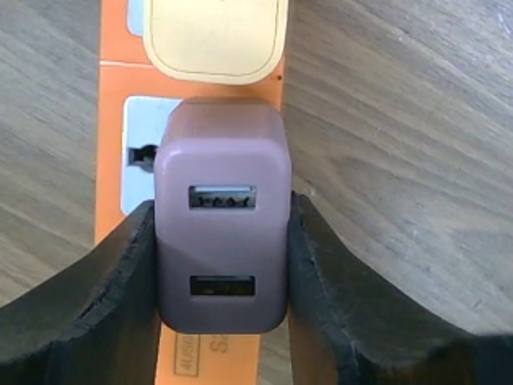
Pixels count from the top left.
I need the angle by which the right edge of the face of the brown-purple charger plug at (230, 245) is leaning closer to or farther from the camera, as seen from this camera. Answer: 2 degrees closer to the camera
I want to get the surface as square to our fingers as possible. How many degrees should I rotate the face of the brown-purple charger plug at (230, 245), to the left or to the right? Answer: 0 degrees
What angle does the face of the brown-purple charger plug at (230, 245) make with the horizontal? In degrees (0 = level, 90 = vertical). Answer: 6 degrees
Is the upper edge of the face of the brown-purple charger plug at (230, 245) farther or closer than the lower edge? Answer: closer
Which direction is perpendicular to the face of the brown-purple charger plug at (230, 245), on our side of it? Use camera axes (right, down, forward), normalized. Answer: x=0.01, y=0.32, z=-0.95
